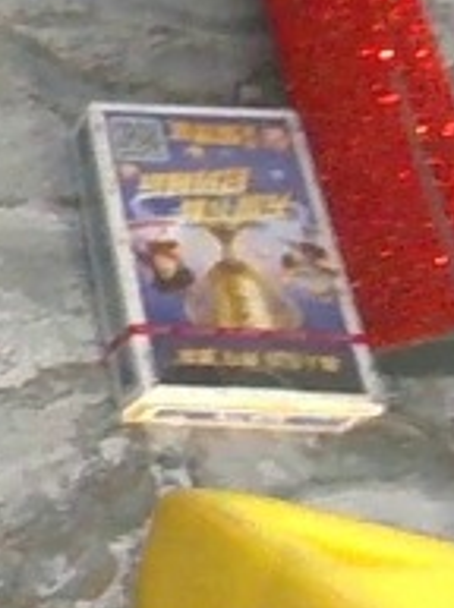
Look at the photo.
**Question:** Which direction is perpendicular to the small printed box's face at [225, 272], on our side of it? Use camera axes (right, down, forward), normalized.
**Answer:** x=0.41, y=-0.38, z=-0.83

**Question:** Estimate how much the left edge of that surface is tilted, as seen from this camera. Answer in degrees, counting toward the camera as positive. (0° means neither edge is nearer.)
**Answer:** 26

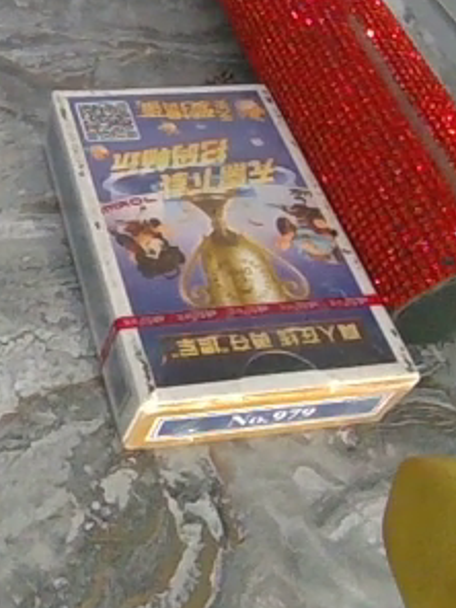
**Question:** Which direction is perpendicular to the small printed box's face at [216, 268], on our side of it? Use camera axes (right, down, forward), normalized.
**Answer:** x=0.31, y=-0.54, z=-0.78

